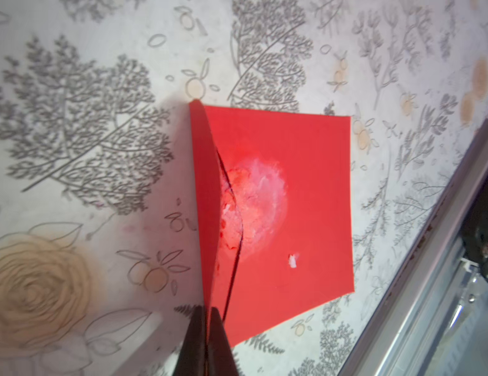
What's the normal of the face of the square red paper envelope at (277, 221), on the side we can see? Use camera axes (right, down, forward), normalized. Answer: x=0.56, y=0.05, z=-0.83
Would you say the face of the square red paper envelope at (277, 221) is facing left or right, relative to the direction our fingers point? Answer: right
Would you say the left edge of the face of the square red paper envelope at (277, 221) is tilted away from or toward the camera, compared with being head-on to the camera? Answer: toward
